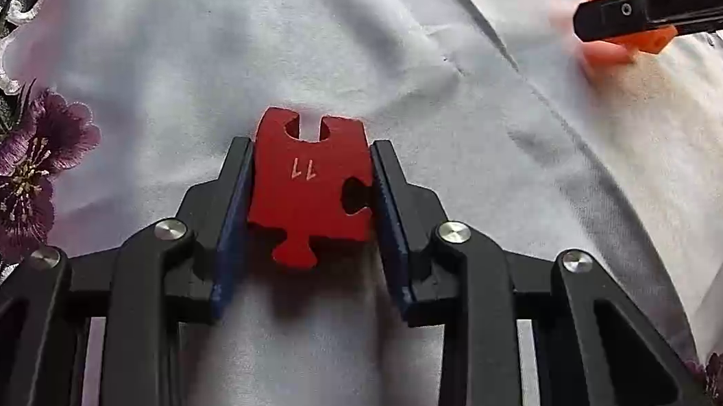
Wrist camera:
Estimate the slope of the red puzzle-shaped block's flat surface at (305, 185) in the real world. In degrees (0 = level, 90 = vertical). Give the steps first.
Normal (right, down, forward): (0.17, -0.42, -0.89)
Up: (0.21, -0.33, -0.92)
Result: 6°.

